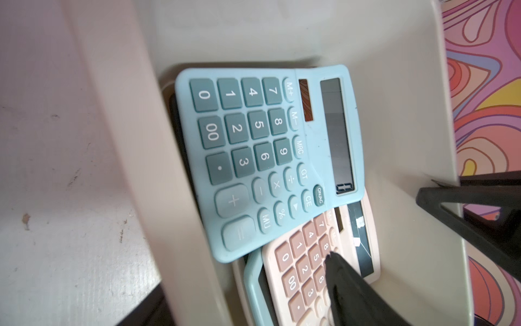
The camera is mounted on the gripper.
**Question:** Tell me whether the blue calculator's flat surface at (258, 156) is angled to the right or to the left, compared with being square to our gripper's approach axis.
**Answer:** right

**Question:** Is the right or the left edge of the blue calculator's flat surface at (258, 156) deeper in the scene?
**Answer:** right

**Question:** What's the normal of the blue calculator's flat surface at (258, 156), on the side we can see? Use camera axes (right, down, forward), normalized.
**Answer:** [0.53, -0.06, -0.85]

